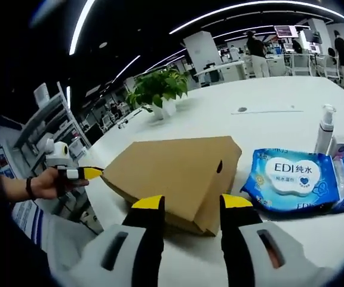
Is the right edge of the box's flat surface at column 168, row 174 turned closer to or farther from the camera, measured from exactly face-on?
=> closer
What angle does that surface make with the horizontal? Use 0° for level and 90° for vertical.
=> 2 deg
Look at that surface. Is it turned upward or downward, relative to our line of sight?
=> up
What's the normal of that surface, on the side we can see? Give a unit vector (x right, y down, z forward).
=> (-0.43, -0.79, -0.43)
